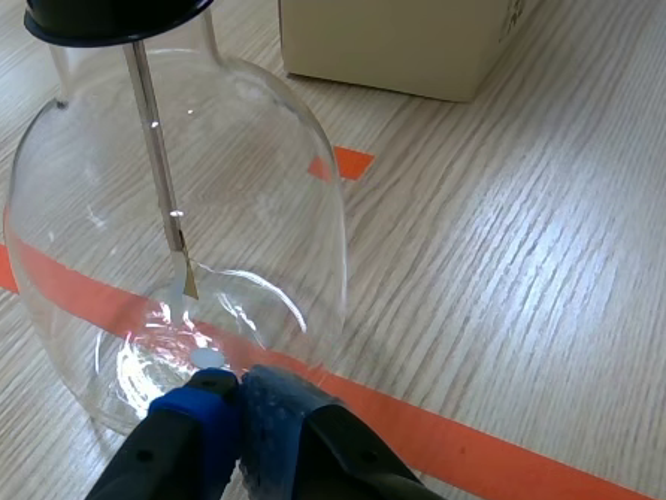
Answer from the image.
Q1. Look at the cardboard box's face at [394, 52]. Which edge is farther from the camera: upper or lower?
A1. lower

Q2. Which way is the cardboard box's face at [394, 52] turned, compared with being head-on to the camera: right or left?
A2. left

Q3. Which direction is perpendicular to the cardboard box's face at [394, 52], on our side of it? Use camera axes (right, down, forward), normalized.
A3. [-0.42, 0.62, -0.66]

